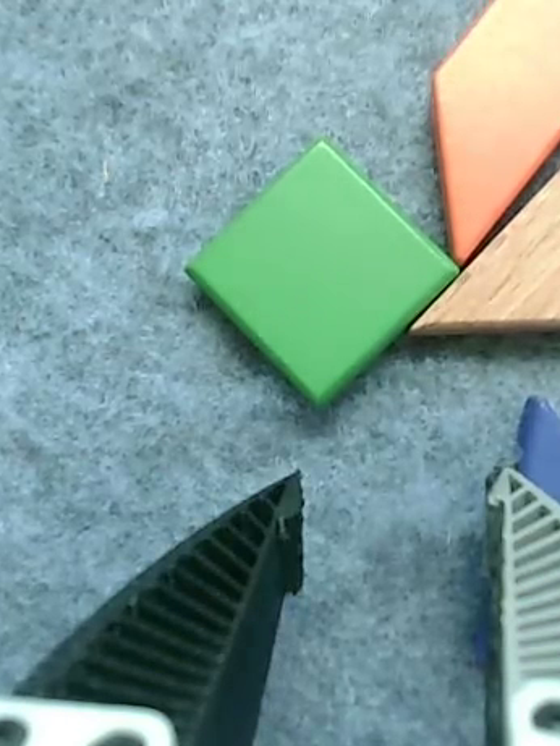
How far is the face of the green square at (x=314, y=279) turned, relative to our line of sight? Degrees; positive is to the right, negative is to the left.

-4

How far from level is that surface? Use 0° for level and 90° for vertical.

1°

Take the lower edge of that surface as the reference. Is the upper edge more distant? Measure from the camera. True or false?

true

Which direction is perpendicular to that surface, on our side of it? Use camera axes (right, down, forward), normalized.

(-0.12, -0.12, -0.99)

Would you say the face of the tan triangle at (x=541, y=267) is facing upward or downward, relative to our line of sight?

up

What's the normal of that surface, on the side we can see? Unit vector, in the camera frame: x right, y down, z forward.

(-0.10, -0.13, -0.99)

